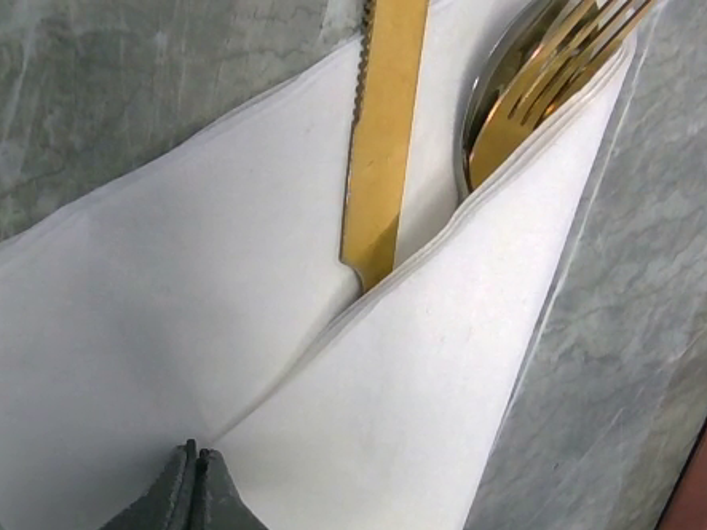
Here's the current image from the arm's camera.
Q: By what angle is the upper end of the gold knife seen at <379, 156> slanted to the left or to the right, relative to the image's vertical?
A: Right by 7 deg
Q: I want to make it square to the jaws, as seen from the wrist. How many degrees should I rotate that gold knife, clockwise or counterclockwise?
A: Turn it CCW by 4 deg
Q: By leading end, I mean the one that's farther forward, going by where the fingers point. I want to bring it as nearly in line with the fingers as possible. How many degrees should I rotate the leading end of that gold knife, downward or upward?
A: Turn it down by 57 deg
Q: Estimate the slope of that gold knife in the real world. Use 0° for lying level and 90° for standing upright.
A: 3 deg
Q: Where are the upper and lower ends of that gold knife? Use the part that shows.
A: <399, 0> and <363, 291>
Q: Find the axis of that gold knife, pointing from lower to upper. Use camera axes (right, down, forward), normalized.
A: [0.10, -0.99, -0.10]
